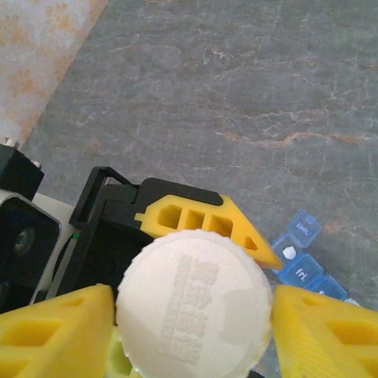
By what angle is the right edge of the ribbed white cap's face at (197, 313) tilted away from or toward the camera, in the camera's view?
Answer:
Toward the camera by 7°.
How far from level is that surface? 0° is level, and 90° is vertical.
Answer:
19°.
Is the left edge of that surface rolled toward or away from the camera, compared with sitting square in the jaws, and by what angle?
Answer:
Away from the camera by 8°.
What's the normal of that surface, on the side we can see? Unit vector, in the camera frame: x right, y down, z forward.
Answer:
(-0.15, -0.28, -0.95)
